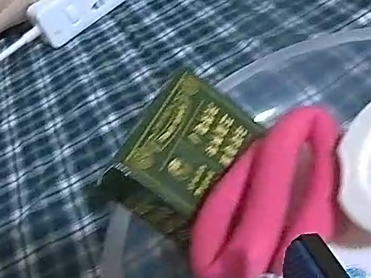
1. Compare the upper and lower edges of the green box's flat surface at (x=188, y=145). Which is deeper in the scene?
the upper edge
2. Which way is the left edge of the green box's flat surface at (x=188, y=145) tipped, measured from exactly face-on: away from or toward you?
toward me
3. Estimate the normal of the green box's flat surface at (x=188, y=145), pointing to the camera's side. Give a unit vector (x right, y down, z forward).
[0.41, -0.39, -0.82]
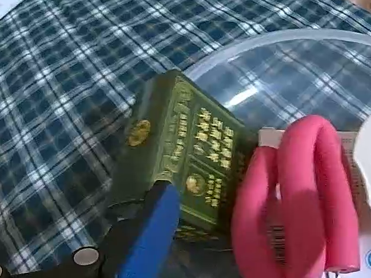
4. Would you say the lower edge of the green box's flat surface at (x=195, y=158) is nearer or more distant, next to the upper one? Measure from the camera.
nearer
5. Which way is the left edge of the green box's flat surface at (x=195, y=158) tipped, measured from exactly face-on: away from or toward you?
toward me
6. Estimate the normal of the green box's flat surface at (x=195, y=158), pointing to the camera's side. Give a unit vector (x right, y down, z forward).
[0.65, -0.29, -0.70]
